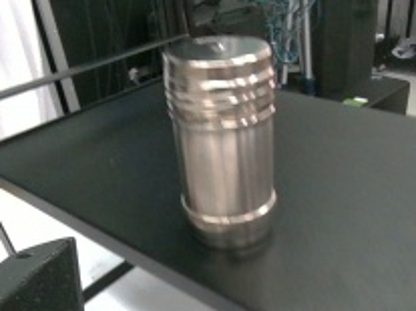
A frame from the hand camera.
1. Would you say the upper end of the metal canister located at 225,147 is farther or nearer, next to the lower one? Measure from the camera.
nearer
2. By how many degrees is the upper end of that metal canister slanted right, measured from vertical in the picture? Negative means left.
-3
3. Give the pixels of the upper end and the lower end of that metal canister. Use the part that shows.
218,35 and 231,250
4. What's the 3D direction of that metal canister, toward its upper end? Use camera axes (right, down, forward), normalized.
(-0.07, -0.90, -0.43)
